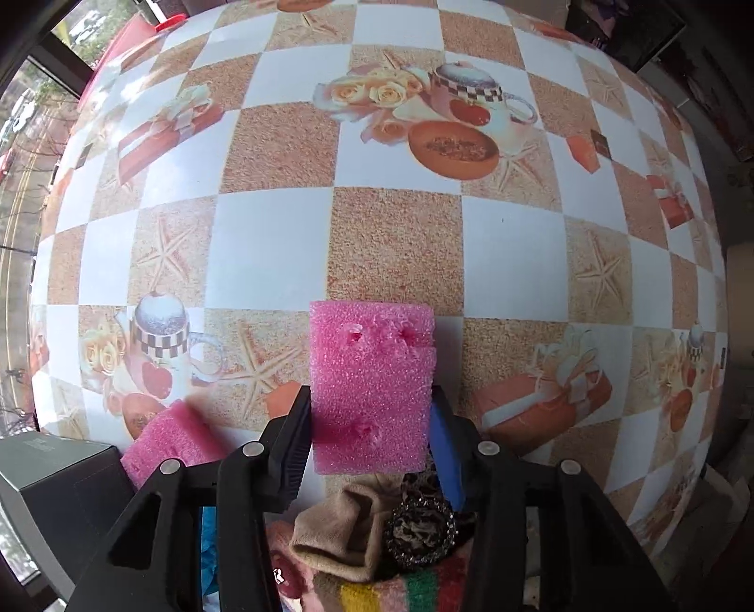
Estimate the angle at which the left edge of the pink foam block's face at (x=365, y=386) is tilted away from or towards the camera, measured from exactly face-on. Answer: 0 degrees.
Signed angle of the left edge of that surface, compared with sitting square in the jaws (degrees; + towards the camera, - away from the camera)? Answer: 0
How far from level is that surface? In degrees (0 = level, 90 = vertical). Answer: 2 degrees.
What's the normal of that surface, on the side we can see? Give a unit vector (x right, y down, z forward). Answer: x=0.04, y=-0.02, z=-1.00
